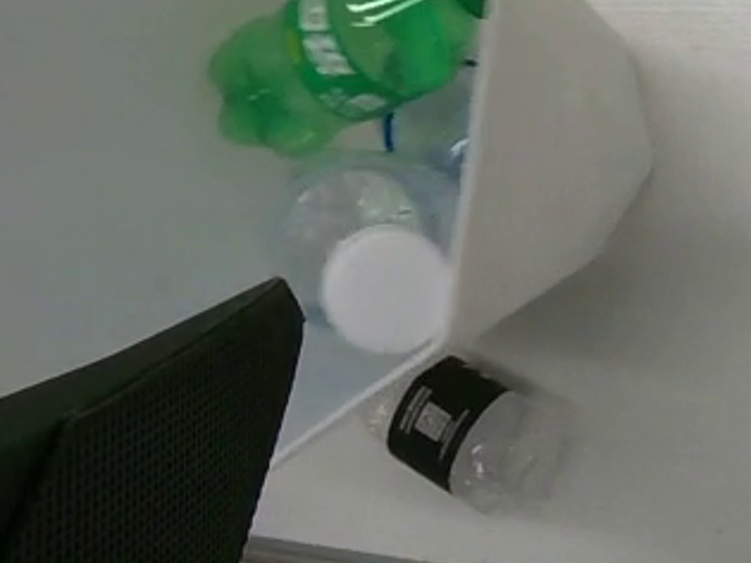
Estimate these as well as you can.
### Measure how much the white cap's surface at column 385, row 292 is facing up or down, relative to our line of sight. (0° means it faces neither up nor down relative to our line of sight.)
down by 9°

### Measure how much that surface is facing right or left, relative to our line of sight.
left by 10°

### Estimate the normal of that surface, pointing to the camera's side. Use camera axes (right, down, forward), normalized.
[-0.18, 0.14, -0.97]

